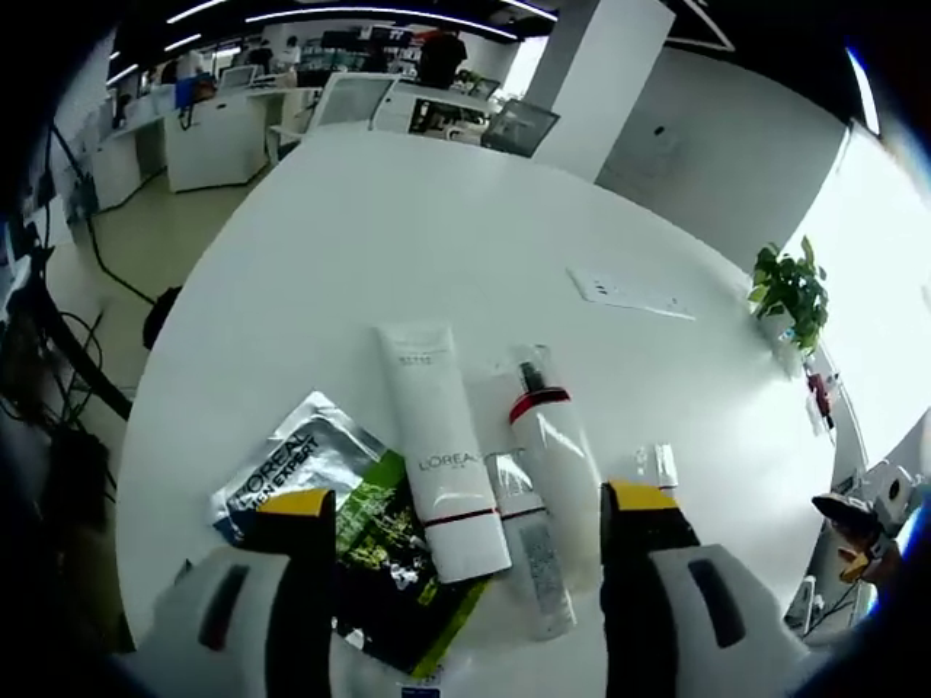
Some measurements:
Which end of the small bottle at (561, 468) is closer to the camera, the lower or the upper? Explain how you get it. Ends: lower (589, 588); upper (525, 346)
Axis, upper to lower (right, down, forward): x=0.14, y=0.79, z=-0.59
Result: the lower end
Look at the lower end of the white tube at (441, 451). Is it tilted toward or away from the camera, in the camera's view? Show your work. Ends: lower (472, 578); upper (417, 320)
Axis, upper to lower (right, down, forward): x=0.22, y=0.72, z=-0.66
Result: toward the camera
